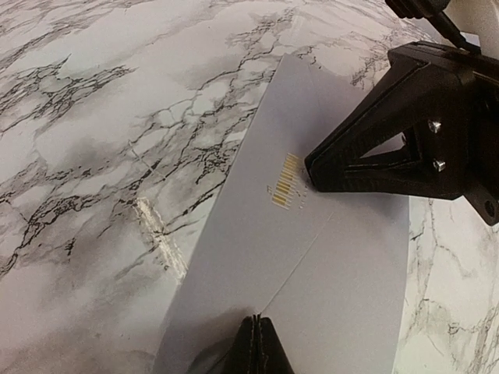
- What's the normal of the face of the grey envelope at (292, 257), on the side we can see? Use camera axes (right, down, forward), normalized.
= [0.23, -0.45, -0.86]
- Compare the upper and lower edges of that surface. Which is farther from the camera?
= Upper
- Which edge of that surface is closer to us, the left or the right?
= Left
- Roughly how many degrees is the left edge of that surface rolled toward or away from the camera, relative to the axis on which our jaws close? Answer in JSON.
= {"direction": "toward", "degrees": 15}
